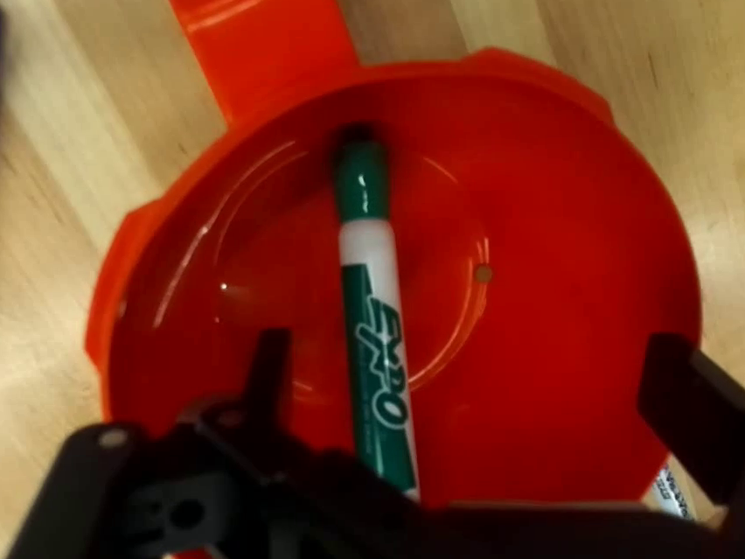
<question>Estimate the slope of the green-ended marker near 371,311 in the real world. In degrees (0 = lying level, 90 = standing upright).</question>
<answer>20°</answer>
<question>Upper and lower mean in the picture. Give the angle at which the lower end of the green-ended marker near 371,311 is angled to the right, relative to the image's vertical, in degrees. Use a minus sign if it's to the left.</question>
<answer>5</answer>
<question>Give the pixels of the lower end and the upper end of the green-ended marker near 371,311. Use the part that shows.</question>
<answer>388,500 and 355,128</answer>
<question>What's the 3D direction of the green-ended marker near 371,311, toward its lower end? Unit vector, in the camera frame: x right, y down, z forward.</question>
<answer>x=0.09, y=1.00, z=-0.04</answer>
